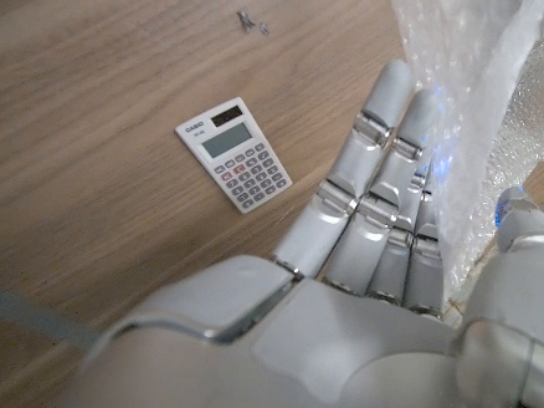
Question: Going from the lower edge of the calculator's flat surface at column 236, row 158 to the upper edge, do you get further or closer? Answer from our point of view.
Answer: closer

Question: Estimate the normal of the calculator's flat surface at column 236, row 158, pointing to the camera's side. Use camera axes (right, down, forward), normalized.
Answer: [0.20, 0.38, -0.91]

